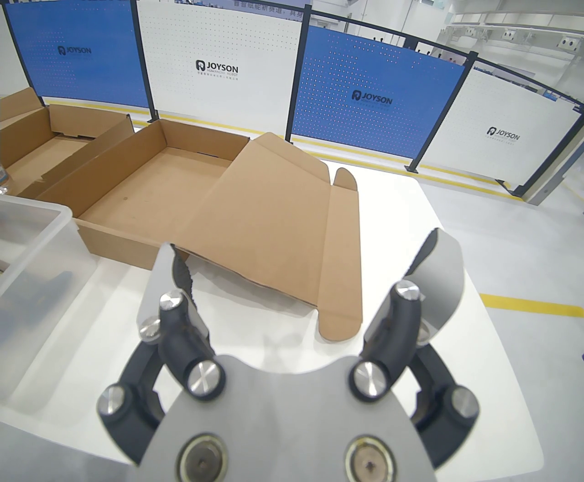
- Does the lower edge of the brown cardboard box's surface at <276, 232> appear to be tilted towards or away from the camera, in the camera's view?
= towards the camera
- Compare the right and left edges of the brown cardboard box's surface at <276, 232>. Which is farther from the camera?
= the right edge
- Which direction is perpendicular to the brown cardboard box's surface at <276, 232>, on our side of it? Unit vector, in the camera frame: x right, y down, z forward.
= (0.43, -0.56, -0.71)
